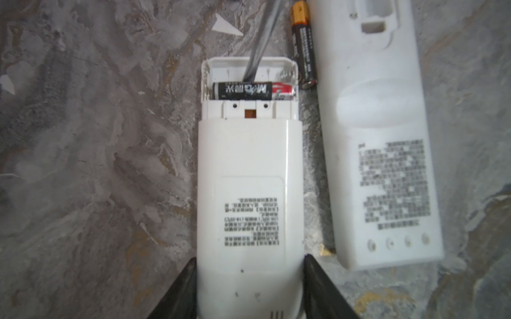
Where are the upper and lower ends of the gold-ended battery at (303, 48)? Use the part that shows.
(298, 1) and (308, 88)
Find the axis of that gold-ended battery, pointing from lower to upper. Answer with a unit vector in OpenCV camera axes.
[-0.10, -0.99, 0.08]
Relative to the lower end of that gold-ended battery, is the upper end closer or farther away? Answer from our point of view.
farther away
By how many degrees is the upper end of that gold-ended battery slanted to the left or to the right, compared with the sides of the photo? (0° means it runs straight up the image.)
7° left
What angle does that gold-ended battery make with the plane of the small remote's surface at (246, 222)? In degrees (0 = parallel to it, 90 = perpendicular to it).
0°
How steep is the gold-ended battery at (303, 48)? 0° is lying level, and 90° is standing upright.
0°
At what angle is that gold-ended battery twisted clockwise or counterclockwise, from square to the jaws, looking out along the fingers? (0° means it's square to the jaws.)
6° CCW
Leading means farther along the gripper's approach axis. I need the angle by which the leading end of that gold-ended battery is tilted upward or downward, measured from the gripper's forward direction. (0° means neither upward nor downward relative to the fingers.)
60° up
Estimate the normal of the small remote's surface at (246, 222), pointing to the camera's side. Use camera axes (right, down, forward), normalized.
[0.06, -0.08, -0.99]
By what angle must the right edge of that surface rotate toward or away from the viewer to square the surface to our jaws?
turn it 1° toward the viewer
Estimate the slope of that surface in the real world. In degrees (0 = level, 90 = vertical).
2°
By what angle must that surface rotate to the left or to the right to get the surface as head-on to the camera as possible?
turn it 1° left
